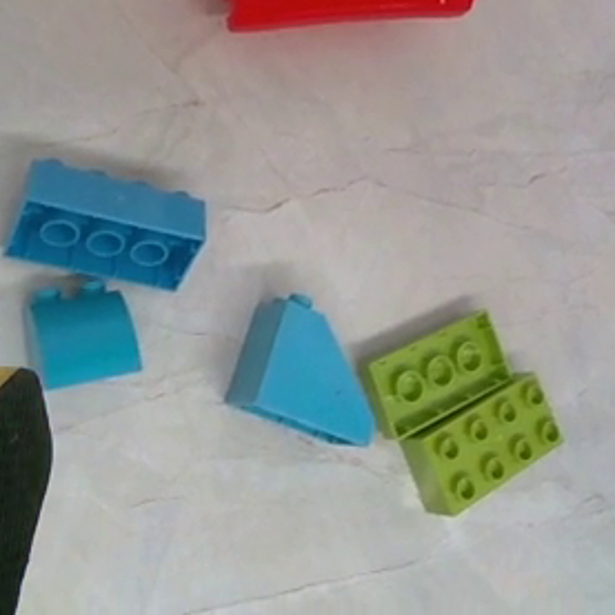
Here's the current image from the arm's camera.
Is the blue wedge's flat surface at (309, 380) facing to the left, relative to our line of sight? no
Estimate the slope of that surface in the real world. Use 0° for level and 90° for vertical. 1°
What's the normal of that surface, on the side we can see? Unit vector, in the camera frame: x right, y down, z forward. (0.41, -0.09, -0.91)
